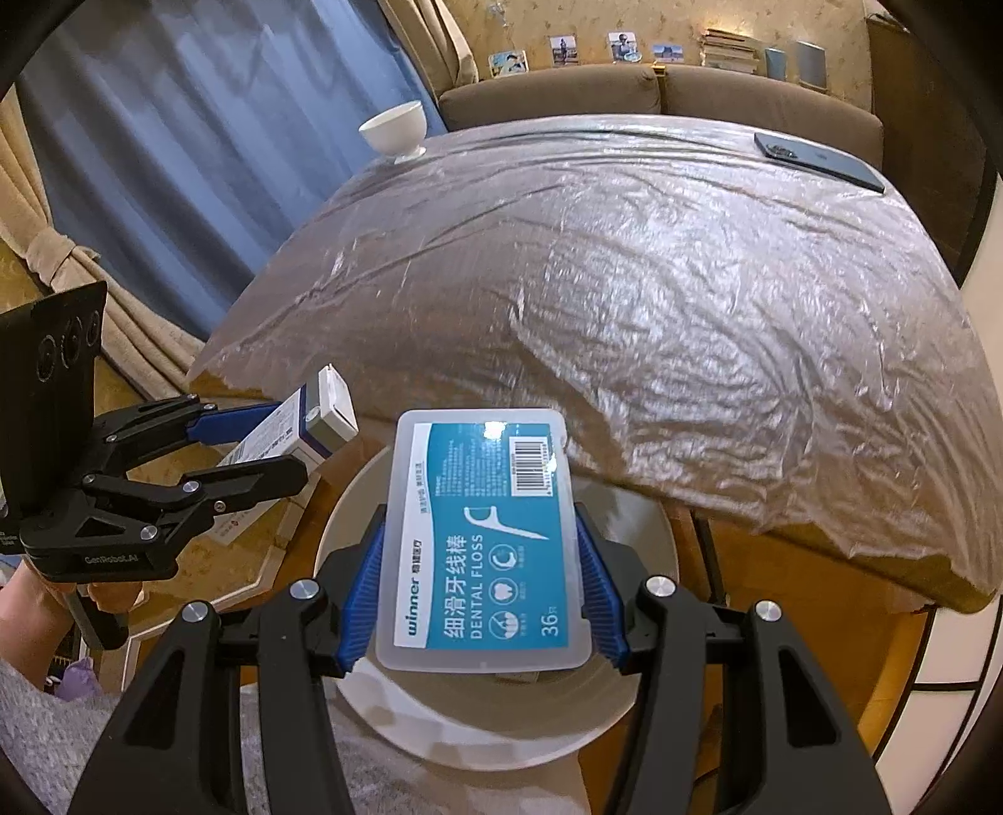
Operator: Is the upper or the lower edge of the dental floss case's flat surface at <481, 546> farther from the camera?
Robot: upper
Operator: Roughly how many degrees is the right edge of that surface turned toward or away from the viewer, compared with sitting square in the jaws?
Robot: away by 1°
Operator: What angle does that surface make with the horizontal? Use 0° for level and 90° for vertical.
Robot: 20°
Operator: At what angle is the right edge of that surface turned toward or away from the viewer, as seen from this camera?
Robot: away by 1°
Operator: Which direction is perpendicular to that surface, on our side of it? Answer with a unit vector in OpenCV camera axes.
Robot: (0.06, -0.59, -0.80)
